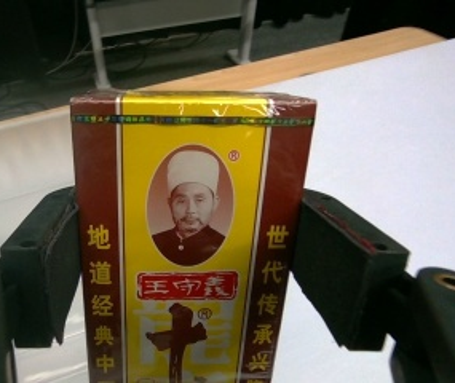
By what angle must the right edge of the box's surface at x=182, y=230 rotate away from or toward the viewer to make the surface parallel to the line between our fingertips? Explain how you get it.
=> Normal (right, down, forward): x=0.21, y=0.28, z=-0.94
Line between the fingertips: x=0.98, y=0.00, z=0.21
Result: 0°
